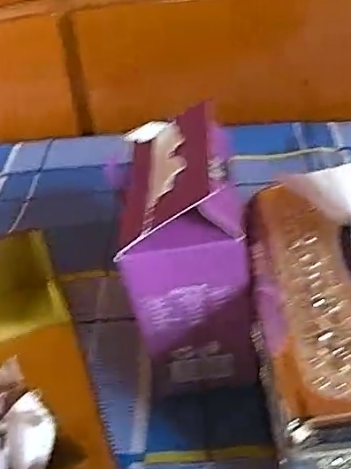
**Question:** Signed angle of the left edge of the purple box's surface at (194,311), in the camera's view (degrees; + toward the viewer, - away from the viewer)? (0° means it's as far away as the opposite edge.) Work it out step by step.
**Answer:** Normal (right, down, forward): (0.04, 0.62, -0.78)
Result: 5

